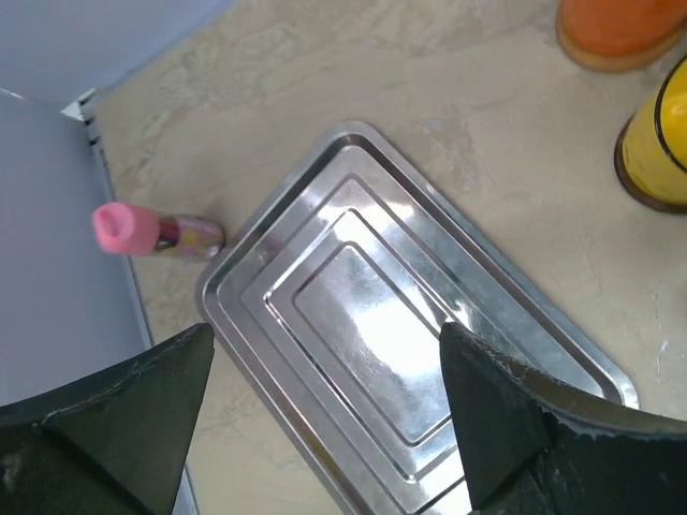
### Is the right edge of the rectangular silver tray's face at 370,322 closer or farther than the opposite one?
closer

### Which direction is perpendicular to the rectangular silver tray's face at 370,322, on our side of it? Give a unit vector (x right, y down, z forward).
x=-0.37, y=-0.04, z=-0.93

